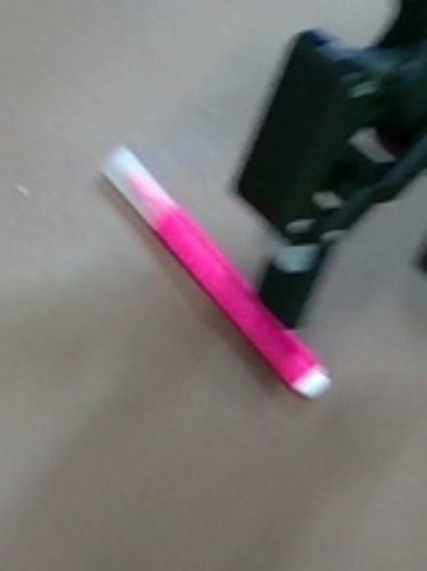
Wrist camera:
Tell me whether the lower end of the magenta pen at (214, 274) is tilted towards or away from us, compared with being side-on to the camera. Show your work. Ends: lower (321, 395); upper (109, 155)
Axis, upper to lower (right, down, forward): (0.64, 0.73, -0.24)
Result: towards
